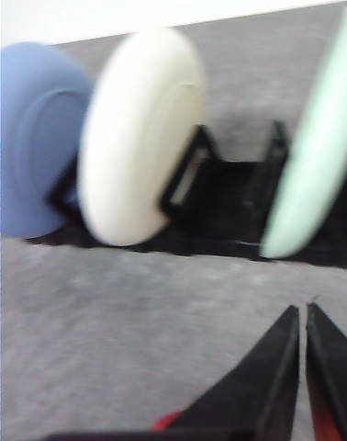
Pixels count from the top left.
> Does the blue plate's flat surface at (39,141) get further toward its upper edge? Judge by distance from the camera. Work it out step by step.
Normal (right, down, forward): (0.92, 0.28, -0.28)
Result: Nope
